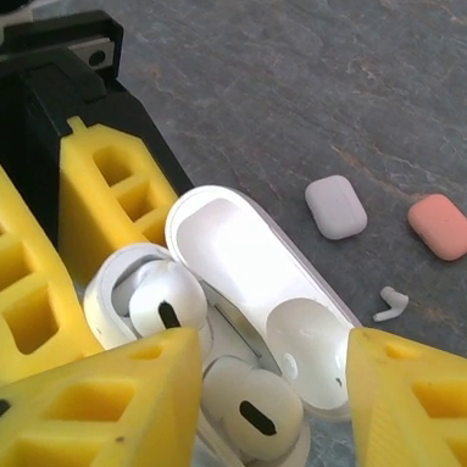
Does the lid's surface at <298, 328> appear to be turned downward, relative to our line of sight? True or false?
True.

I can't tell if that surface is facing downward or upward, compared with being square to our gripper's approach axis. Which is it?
Upward.

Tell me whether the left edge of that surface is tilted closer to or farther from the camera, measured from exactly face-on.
Farther from the camera.

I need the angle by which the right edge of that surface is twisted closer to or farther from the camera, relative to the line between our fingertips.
12° closer to the camera.

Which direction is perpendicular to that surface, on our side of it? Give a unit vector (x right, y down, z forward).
(-0.29, 0.22, -0.93)

